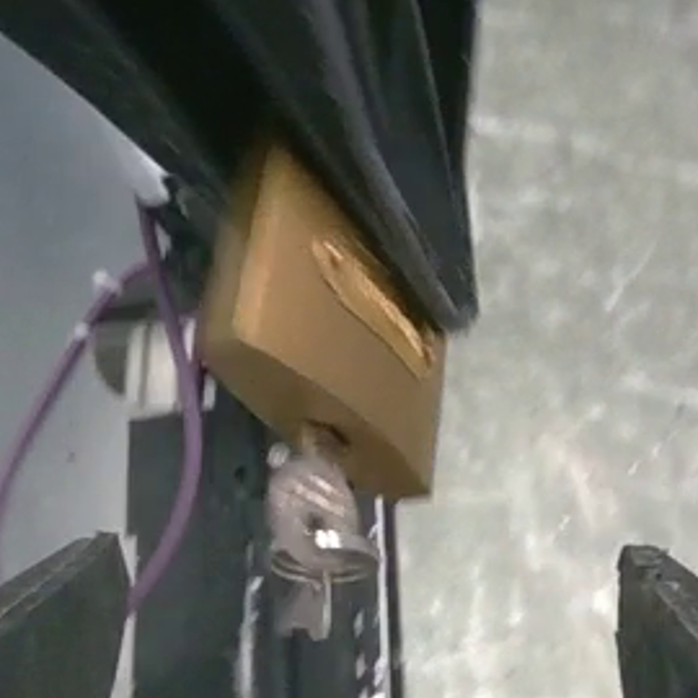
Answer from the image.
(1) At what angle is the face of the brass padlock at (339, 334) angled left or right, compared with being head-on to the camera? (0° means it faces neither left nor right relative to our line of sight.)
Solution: Right by 55 deg
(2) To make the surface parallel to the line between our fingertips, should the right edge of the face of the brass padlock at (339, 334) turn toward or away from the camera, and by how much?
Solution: Turn it toward the camera by 56 deg
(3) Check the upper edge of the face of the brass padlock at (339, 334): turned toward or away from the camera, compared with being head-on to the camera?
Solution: Away from the camera
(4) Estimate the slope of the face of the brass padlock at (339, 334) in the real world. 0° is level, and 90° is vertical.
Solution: 62 deg
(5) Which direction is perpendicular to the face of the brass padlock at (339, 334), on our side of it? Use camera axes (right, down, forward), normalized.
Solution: [0.80, -0.25, -0.55]
